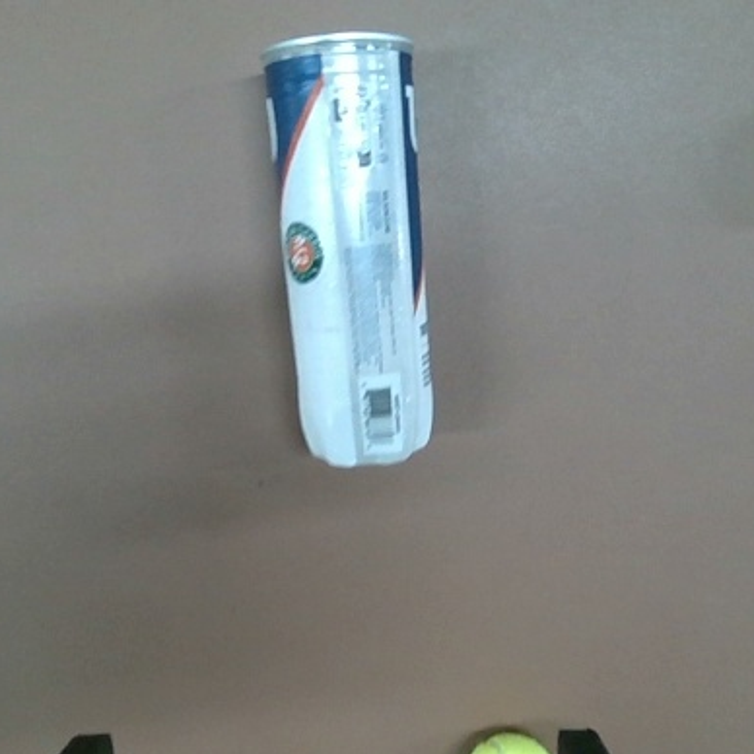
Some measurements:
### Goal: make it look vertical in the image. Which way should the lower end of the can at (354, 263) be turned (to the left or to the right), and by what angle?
Turn it 4° left.

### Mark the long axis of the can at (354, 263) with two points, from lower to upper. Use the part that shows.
(370, 465) and (337, 33)

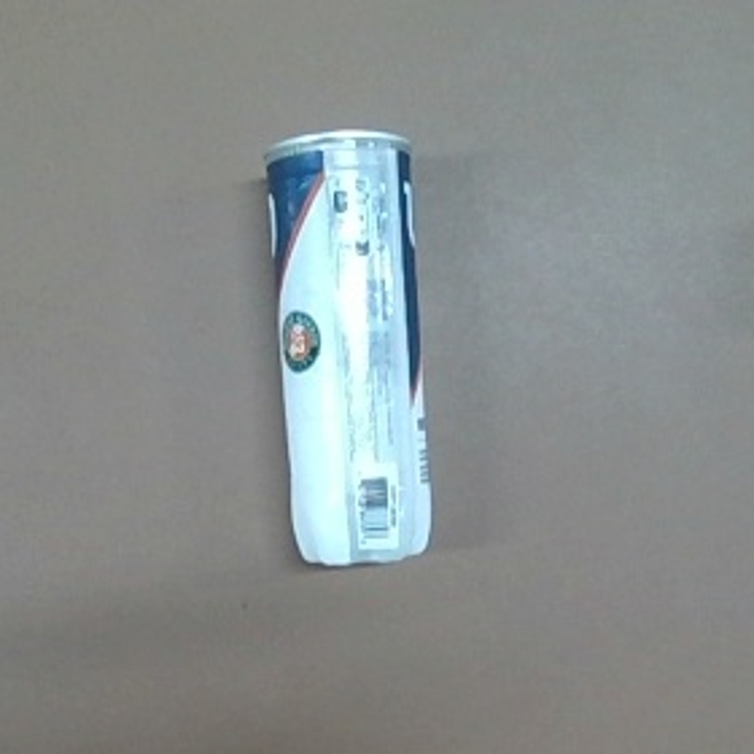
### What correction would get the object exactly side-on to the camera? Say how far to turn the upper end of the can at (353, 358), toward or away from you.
Turn it 4° toward me.

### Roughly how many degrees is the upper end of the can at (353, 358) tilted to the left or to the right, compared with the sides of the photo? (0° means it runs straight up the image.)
3° left.

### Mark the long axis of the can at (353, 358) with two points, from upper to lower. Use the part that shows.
(342, 133) and (364, 563)

